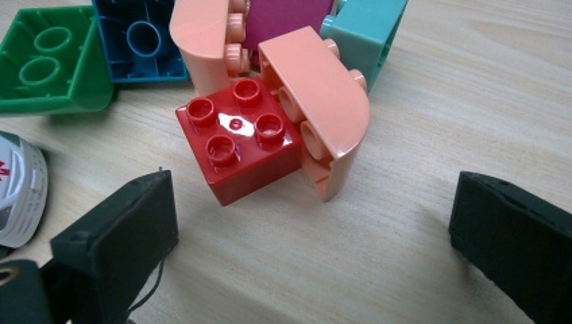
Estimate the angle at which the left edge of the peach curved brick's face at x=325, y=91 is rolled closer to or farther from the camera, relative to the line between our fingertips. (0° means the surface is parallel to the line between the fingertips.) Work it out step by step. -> Normal (right, down, forward): [-0.02, -0.46, -0.89]
Line between the fingertips: [1.00, 0.01, 0.01]
Result: farther from the camera by 2°
